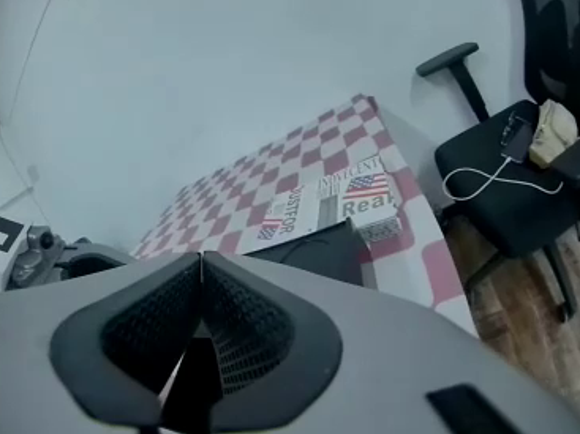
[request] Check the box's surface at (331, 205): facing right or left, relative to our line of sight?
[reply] left
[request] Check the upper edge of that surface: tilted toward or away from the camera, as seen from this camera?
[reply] away
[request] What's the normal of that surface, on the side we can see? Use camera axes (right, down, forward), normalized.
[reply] [-0.48, -0.67, -0.56]
